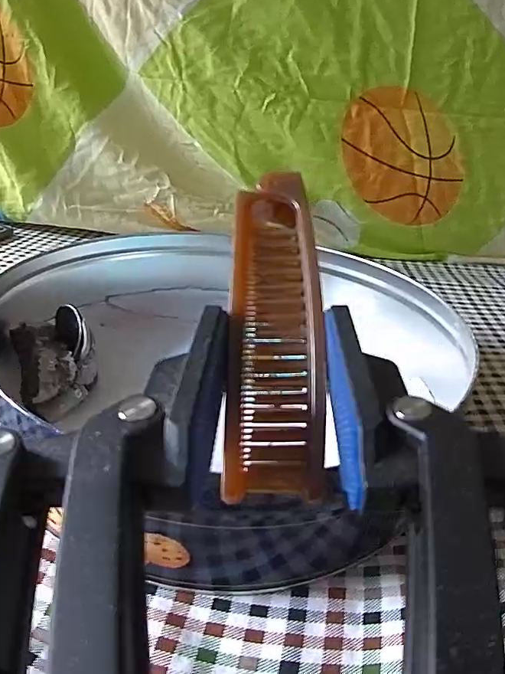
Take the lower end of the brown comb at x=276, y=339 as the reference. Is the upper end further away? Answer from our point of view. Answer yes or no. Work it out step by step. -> Ends: upper x=271, y=173; lower x=281, y=504
Axis, lower to upper (right, down, forward): x=0.00, y=-0.93, z=0.36
Result: Yes
